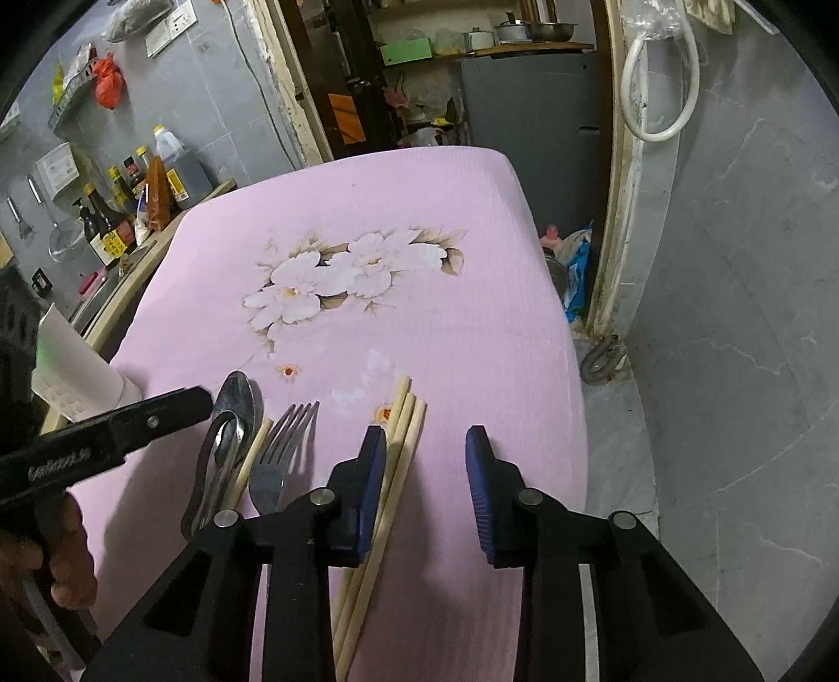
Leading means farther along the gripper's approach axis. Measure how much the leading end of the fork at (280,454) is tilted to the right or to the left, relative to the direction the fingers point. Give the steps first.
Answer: Ends: upper (308,397); lower (254,511)
Axis, lower to upper (right, down, forward): [0.15, -0.60, 0.79]
Fingers: [0.00, -0.22, 0.98]
Result: to the right by 9°
